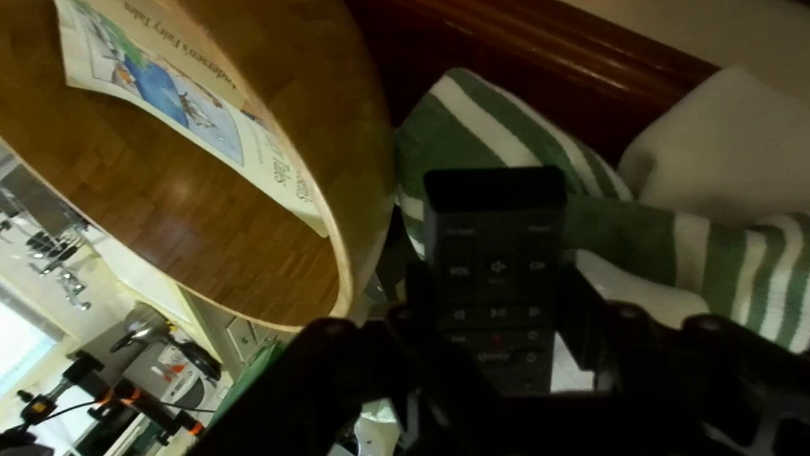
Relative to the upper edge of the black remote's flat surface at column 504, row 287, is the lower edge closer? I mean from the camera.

No

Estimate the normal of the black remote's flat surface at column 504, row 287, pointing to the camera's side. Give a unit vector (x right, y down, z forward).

[0.04, 0.33, -0.94]

